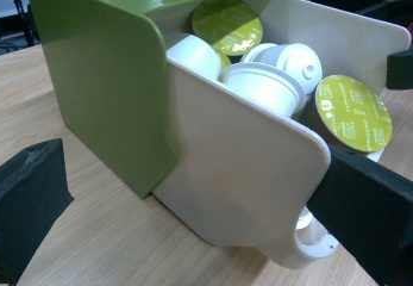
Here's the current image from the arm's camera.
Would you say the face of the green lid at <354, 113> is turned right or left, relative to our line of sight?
Right.

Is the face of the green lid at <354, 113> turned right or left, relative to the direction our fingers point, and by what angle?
7° right.

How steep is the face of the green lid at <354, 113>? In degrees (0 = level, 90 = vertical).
22°.

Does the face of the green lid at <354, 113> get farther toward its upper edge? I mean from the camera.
Yes.

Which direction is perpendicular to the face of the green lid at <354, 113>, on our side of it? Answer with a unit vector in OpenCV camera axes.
x=0.25, y=-0.41, z=-0.88

